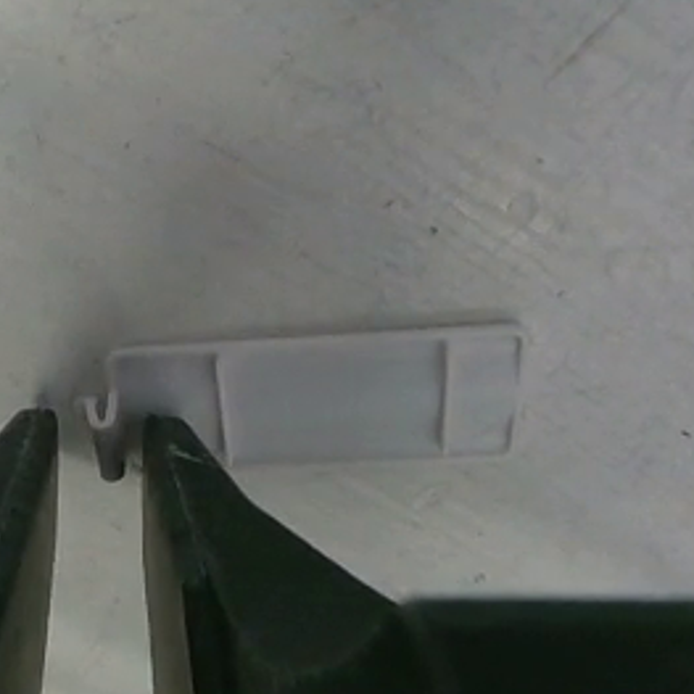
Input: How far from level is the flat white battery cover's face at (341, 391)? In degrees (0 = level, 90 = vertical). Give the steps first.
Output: Normal (right, down, forward): [0.09, 0.64, -0.76]
Up: [0.10, 0.63, -0.77]
Result: 1°.
